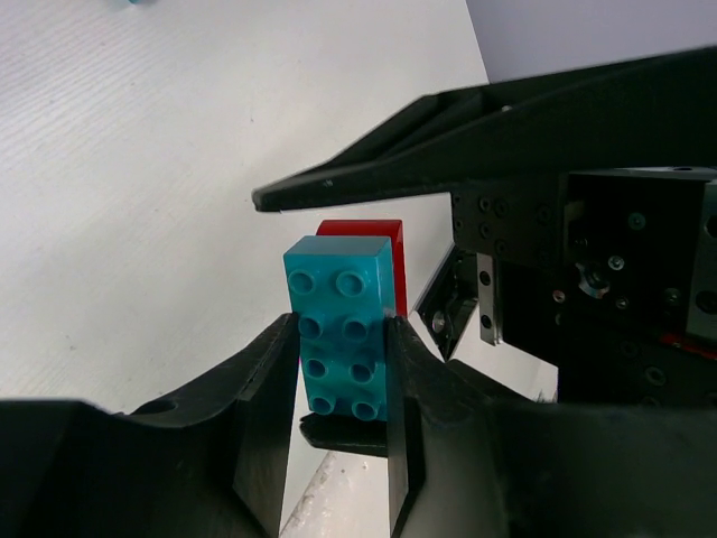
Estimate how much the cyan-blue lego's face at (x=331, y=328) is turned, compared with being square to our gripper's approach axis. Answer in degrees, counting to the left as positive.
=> 16
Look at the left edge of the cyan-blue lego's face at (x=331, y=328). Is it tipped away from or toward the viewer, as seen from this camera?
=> away
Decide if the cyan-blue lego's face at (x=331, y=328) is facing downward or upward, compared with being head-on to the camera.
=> down
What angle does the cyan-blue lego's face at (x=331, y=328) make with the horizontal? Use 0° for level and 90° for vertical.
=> 64 degrees
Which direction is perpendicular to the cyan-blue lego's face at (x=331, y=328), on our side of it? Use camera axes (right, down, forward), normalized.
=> x=-0.24, y=0.38, z=-0.89
